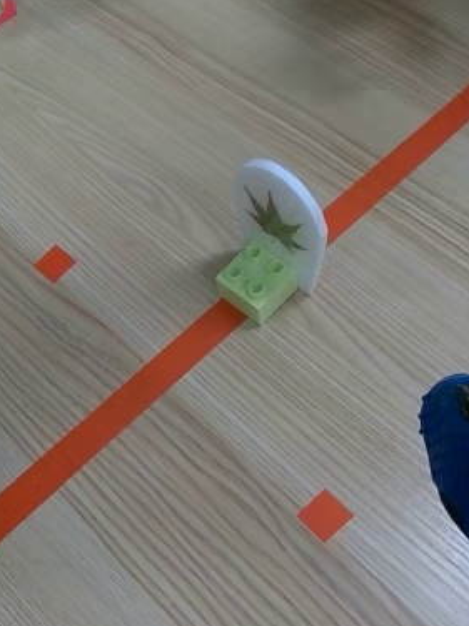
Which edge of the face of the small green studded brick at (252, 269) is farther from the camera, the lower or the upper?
Upper.

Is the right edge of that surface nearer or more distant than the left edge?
Nearer.

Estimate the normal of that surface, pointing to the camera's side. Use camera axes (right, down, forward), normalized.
(-0.15, -0.42, -0.89)

